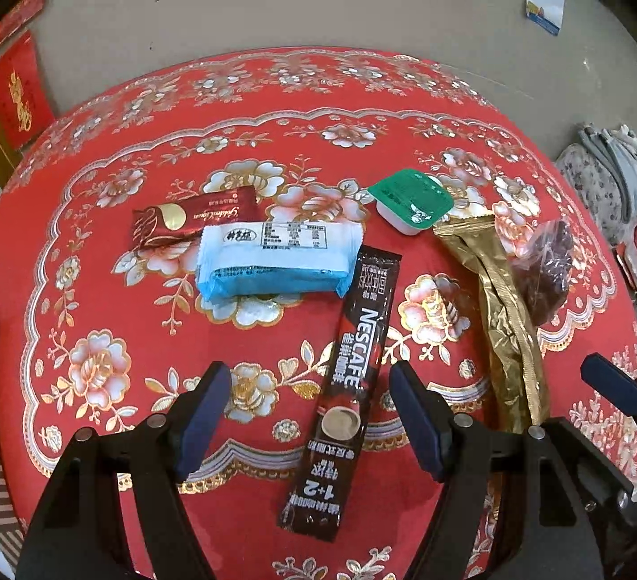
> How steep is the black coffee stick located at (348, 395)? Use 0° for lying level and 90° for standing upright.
0 degrees
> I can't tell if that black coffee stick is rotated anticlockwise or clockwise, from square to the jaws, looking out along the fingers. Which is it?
clockwise
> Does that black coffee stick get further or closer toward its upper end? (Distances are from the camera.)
further
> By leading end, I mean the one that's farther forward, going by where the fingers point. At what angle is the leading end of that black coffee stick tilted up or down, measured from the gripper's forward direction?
48 degrees up
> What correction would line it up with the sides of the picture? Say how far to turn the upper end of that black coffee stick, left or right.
turn it 15 degrees left
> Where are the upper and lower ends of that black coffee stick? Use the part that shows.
(380, 248) and (303, 535)
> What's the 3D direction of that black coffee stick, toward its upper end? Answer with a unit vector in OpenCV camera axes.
[0.26, -0.85, 0.45]
